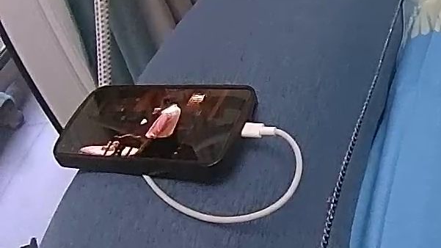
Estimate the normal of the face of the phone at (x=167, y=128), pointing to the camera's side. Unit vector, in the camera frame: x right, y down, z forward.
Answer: (-0.32, -0.74, -0.60)
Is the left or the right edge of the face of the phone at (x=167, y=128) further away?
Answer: Left
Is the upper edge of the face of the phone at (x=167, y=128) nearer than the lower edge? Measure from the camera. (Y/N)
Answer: N
